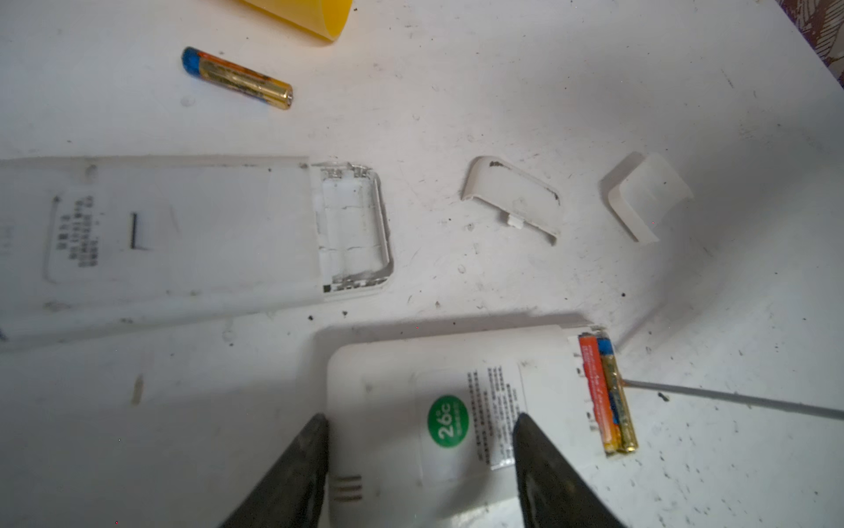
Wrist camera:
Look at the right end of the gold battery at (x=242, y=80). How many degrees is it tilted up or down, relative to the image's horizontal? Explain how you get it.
Ends: right (x=292, y=99); left (x=181, y=58)
Result: Down by 21°
